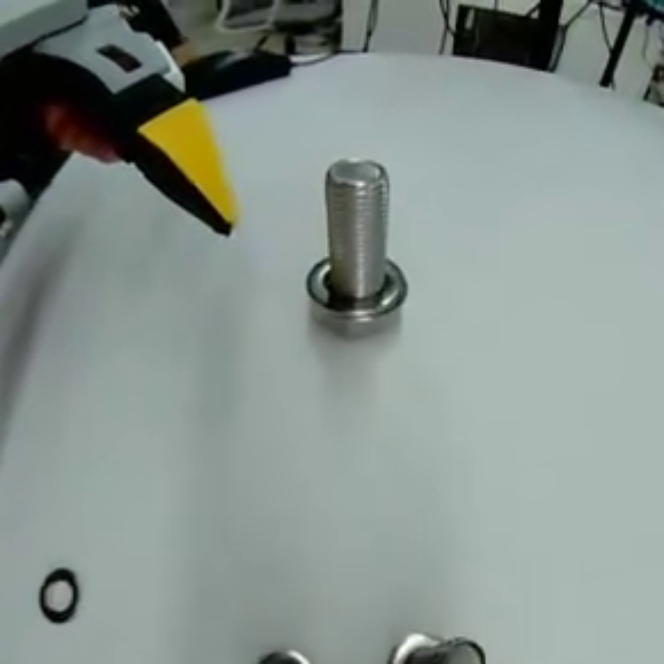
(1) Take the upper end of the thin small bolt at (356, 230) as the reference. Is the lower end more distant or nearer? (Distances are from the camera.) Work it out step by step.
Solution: Ends: lower (357, 301); upper (355, 161)
Axis, upper to lower (right, down, forward): (0.06, 0.68, 0.73)
Result: More distant.
